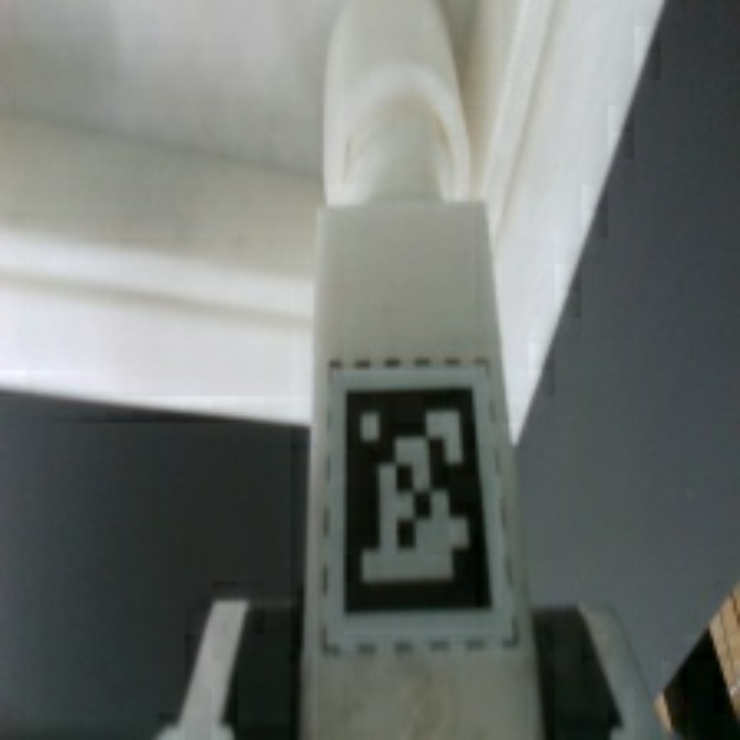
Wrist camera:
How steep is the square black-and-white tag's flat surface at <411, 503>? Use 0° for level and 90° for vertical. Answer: 74°
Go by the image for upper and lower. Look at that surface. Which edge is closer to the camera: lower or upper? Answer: lower
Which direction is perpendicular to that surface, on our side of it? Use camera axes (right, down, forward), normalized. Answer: [0.02, -0.45, -0.89]
